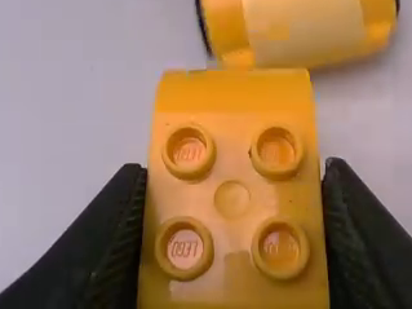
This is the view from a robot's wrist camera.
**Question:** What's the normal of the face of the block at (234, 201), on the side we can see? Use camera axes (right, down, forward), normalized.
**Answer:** (-0.13, -0.27, -0.95)

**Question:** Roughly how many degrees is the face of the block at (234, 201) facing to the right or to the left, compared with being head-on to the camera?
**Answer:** 5° to the left

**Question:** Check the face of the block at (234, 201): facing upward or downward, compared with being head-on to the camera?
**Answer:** upward

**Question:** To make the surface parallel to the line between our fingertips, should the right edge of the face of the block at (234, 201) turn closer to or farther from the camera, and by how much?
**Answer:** turn it 4° farther from the camera

